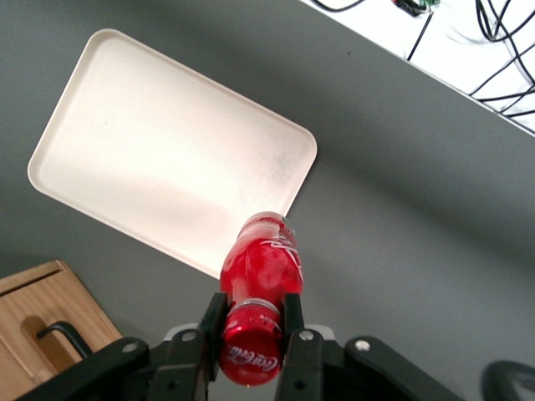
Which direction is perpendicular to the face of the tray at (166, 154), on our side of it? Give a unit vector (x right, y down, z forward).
x=0.02, y=0.05, z=-1.00
